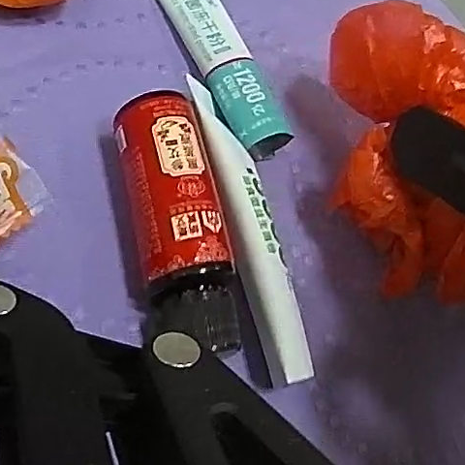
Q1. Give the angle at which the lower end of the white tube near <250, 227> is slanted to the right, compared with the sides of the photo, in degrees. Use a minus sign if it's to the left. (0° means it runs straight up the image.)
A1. 18

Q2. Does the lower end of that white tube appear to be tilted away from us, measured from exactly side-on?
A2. No.

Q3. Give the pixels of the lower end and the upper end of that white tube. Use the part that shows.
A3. <293, 384> and <191, 73>

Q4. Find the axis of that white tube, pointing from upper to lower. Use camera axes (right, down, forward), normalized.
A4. (0.33, 0.88, -0.34)

